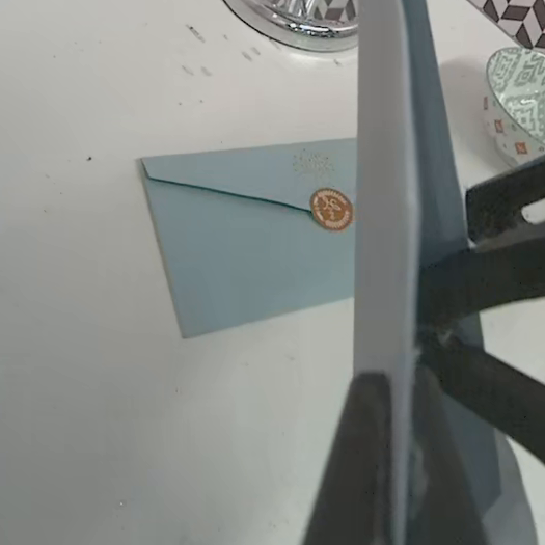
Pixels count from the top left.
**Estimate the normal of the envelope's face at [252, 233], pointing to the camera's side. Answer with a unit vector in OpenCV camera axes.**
(0.28, -0.53, -0.80)

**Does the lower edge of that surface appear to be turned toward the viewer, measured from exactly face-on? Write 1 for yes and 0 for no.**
1

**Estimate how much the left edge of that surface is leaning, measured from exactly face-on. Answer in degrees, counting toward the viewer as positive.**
19

